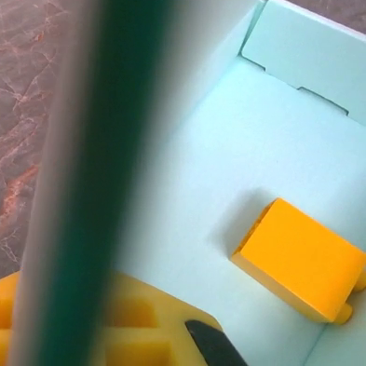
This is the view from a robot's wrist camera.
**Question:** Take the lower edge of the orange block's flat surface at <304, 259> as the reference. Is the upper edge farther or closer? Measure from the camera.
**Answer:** farther

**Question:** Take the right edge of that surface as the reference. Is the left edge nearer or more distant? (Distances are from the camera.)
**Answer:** nearer

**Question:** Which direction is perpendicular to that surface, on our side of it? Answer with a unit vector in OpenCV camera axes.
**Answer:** [0.17, -0.39, -0.90]

